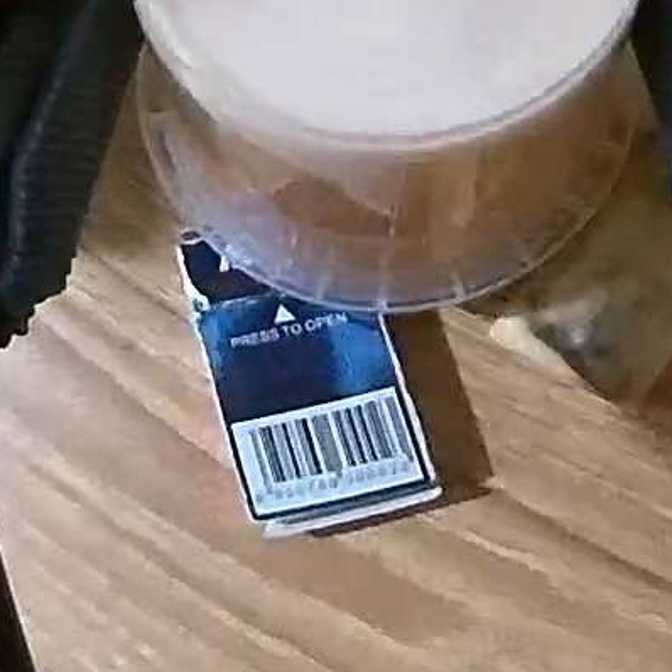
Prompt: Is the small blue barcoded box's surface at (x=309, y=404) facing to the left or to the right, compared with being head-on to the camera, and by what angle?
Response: left by 11°

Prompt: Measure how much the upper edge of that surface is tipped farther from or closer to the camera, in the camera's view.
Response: 0°

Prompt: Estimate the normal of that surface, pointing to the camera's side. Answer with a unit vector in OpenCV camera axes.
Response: x=-0.17, y=-0.07, z=-0.98

